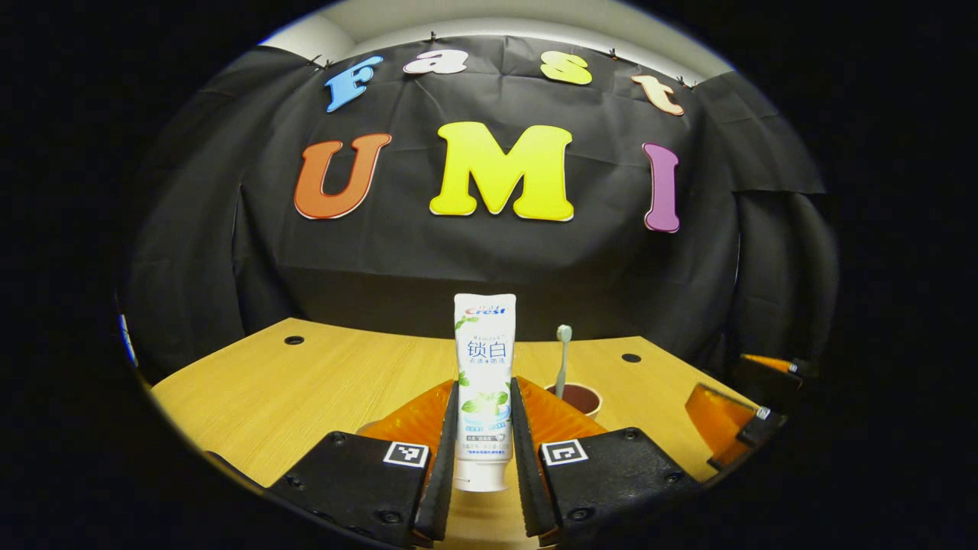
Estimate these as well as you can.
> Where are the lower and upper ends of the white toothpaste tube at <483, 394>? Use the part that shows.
<484, 491> and <484, 294>
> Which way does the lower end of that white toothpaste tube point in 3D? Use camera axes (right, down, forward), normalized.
x=0.01, y=0.89, z=-0.46
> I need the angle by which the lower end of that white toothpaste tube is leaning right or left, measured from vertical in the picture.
0°
